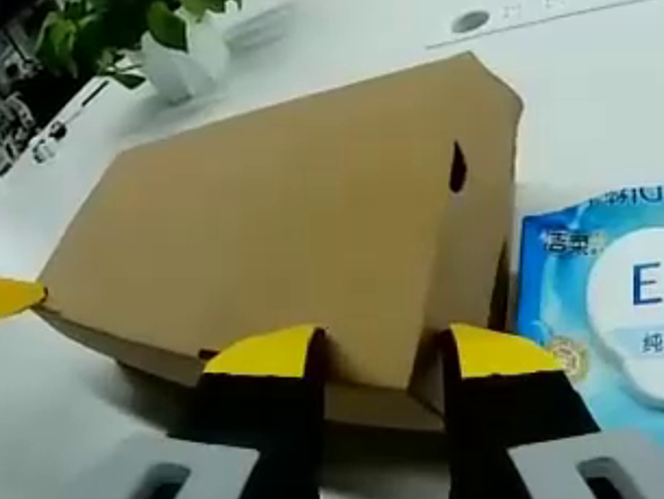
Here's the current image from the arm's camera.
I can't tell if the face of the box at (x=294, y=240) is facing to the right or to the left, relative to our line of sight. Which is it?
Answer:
To the left
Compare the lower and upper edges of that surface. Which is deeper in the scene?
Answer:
The upper edge
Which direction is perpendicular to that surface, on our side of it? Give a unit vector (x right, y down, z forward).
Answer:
[-0.51, -0.50, -0.70]
